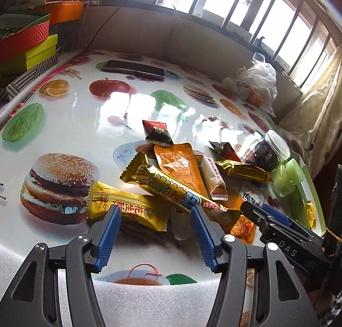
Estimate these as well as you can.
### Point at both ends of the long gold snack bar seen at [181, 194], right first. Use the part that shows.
[237, 221] and [125, 166]

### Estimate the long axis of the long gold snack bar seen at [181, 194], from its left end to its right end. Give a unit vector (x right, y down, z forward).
x=0.90, y=0.44, z=-0.03

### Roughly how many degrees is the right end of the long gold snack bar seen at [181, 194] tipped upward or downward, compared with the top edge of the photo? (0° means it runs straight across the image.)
downward by 26 degrees

